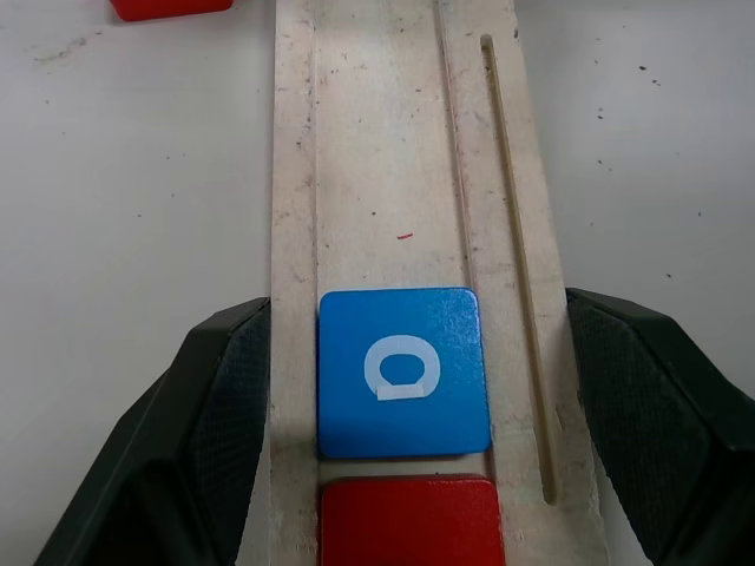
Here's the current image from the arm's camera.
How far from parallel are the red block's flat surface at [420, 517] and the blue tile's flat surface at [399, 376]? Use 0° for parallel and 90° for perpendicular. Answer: 8°.
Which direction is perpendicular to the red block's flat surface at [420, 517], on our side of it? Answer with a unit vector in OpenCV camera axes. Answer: [-0.01, -0.40, -0.92]
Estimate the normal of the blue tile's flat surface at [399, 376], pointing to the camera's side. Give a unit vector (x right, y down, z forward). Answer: [-0.04, -0.27, -0.96]
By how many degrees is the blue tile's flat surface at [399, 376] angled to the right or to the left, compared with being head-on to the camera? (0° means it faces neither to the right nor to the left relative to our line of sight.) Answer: 0°.
